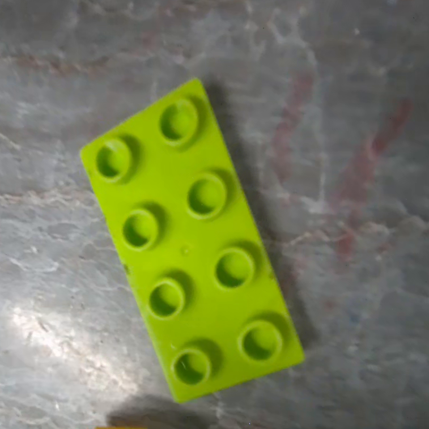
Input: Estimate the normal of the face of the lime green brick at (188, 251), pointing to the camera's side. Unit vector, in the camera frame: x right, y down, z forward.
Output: x=0.05, y=-0.14, z=-0.99
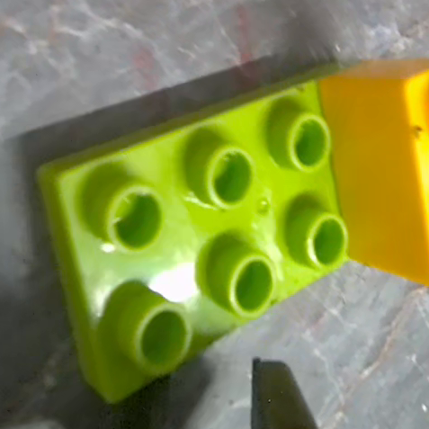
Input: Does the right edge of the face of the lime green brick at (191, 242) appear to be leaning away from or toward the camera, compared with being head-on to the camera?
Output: away
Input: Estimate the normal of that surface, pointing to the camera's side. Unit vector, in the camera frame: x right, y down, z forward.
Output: x=0.54, y=0.18, z=-0.82
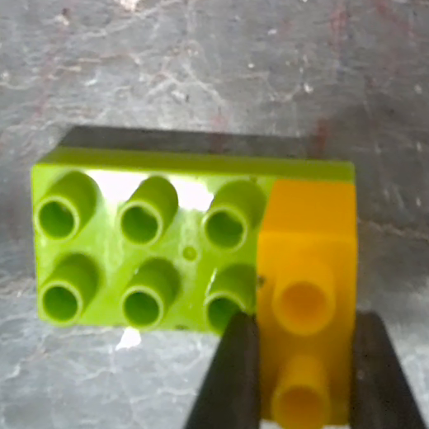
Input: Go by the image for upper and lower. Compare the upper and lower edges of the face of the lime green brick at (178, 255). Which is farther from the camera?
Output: lower
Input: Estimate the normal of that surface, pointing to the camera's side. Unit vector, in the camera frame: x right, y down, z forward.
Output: x=-0.25, y=0.36, z=-0.90
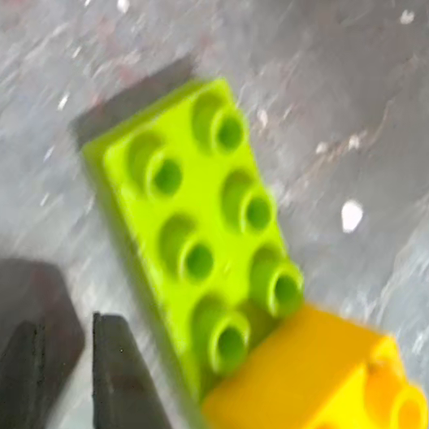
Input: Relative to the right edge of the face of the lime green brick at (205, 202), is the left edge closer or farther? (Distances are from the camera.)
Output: closer
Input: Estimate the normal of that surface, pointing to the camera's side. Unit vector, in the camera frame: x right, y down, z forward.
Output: x=0.60, y=0.10, z=-0.79
